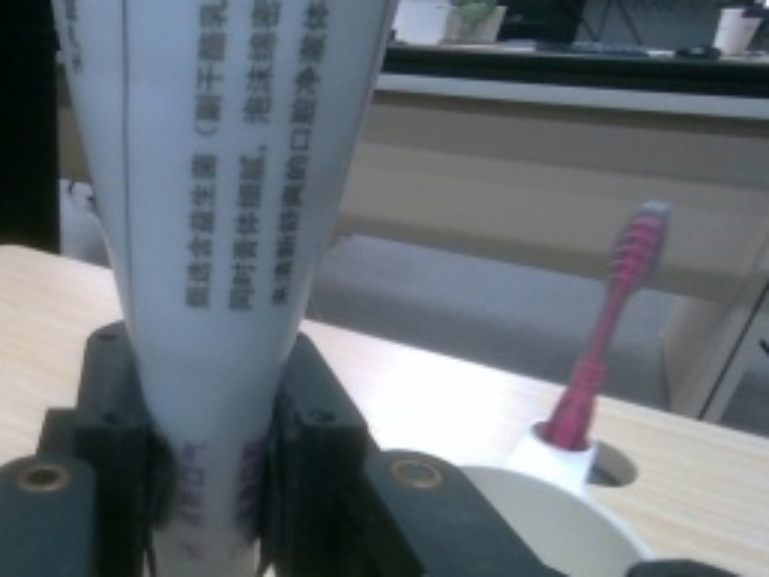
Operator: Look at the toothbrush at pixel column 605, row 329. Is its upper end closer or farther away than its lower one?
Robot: Closer.
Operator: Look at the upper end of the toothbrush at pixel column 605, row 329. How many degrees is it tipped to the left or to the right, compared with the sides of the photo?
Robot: To the right by 21°.
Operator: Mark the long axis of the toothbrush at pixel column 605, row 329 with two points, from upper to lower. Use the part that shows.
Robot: column 656, row 201 and column 559, row 448
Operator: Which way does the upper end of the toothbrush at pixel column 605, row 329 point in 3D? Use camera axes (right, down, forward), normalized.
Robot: [0.17, -0.92, -0.36]
